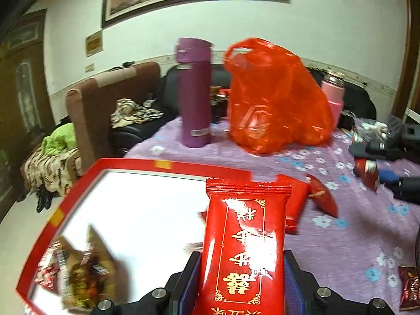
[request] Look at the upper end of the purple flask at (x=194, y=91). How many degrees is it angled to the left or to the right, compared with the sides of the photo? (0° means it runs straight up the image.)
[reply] 3 degrees to the left
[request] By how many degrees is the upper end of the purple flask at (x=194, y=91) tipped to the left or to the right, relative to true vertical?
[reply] 3 degrees to the left
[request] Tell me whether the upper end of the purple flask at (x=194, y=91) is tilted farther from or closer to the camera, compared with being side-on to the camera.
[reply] Closer to the camera
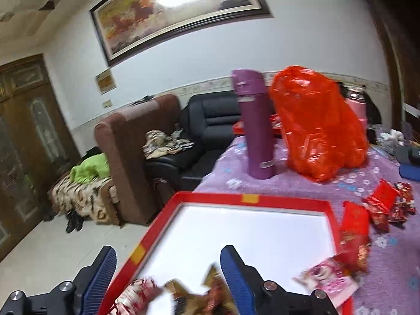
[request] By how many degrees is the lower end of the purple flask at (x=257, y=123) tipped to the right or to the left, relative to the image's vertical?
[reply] 8 degrees to the right
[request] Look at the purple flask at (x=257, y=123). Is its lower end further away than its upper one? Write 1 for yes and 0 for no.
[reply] 1
